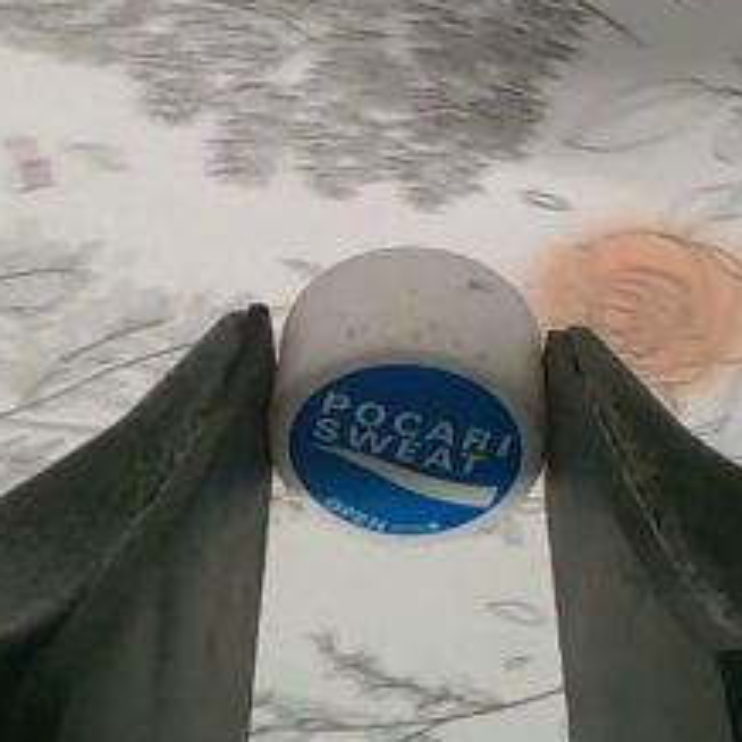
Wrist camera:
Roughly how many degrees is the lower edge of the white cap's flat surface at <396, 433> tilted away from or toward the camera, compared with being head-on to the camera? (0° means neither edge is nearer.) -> 39 deg away
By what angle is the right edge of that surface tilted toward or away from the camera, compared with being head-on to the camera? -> 2 deg toward
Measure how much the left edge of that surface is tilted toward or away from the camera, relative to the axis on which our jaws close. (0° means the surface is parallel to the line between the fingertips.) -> 1 deg away
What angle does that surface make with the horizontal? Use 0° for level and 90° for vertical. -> 10 deg
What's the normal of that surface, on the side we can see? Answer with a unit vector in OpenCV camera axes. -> (-0.05, 0.59, -0.80)
